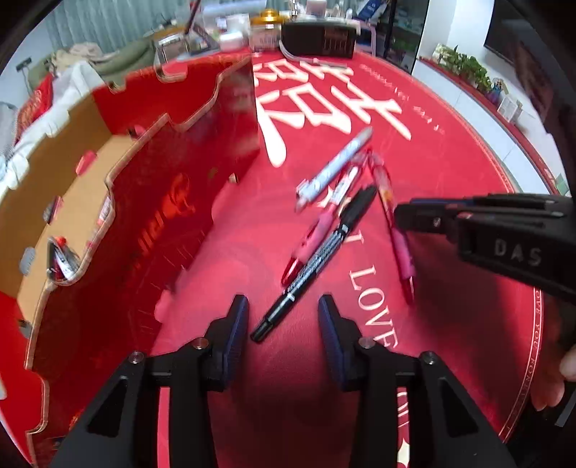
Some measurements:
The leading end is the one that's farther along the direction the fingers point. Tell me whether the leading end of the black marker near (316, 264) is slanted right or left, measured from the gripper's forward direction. Right
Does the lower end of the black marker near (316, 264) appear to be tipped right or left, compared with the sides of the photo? Left
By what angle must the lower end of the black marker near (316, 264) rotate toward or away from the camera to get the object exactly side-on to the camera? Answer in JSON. {"turn": "away", "degrees": 26}
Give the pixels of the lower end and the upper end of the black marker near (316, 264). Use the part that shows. (253, 340) and (374, 185)
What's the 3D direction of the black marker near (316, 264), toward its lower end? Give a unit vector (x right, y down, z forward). [-0.62, 0.68, -0.39]
